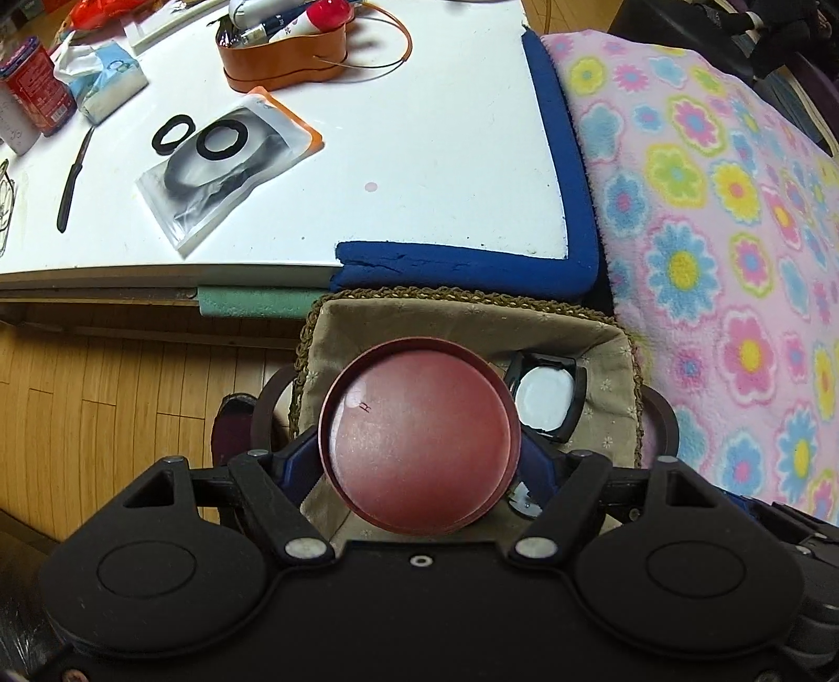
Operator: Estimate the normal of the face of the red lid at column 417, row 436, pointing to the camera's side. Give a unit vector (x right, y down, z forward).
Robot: [-0.01, -0.36, -0.93]
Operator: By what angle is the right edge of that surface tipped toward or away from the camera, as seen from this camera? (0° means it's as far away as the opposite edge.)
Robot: 1 deg toward the camera
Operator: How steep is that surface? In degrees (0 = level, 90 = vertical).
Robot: 10 deg
